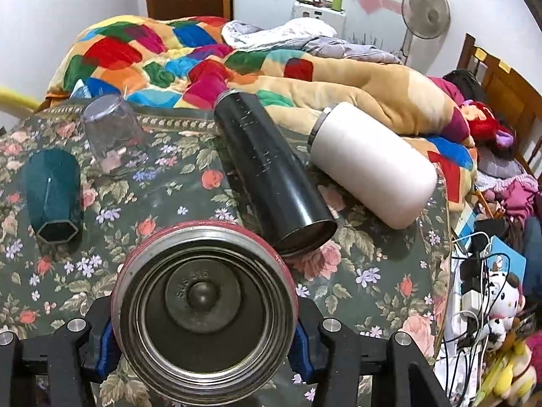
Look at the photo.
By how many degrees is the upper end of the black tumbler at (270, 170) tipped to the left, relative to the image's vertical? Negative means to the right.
26
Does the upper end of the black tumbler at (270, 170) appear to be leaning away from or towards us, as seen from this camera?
Away.
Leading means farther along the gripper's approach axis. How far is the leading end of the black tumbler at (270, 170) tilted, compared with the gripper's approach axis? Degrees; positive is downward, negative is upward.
-41
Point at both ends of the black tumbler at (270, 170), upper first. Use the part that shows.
(227, 90) and (307, 252)
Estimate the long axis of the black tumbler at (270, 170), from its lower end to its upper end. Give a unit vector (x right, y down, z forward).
x=-0.34, y=-0.79, z=0.50
